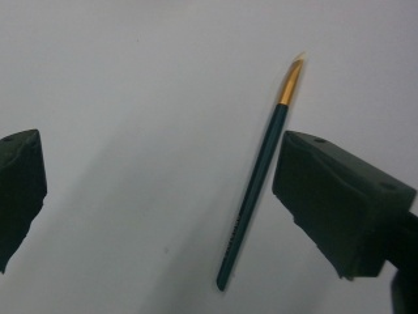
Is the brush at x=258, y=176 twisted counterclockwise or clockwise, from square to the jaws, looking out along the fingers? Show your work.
Ends: upper x=299, y=56; lower x=219, y=289
Axis, lower to upper (right, down, forward): x=0.34, y=-0.87, z=0.36
Fingers: x=-0.22, y=-0.30, z=0.93
Result: clockwise

